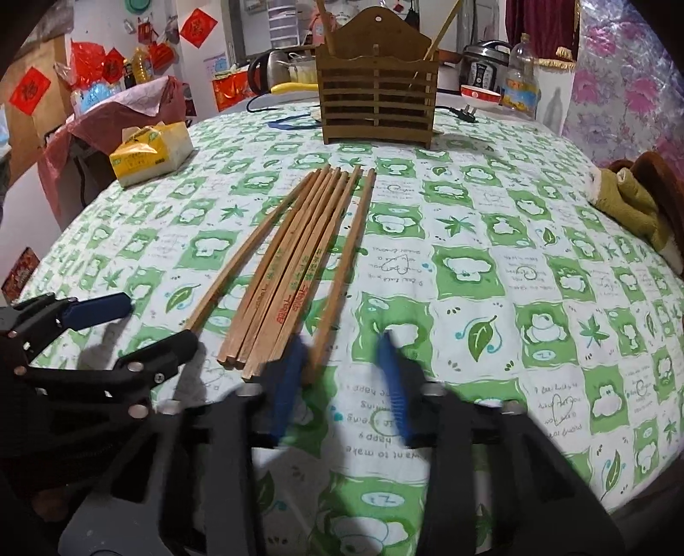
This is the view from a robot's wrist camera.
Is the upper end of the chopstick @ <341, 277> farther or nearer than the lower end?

Farther

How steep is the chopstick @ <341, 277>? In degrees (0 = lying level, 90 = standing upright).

1 degree

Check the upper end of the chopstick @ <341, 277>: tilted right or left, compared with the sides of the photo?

Right

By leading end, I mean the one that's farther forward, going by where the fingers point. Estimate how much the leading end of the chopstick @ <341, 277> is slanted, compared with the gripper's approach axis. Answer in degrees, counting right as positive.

15

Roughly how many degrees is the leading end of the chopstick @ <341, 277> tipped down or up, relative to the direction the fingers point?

33 degrees up

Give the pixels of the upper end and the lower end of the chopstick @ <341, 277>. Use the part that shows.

<375, 169> and <307, 384>

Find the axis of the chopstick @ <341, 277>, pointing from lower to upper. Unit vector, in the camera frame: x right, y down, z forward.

x=0.23, y=-0.73, z=0.64

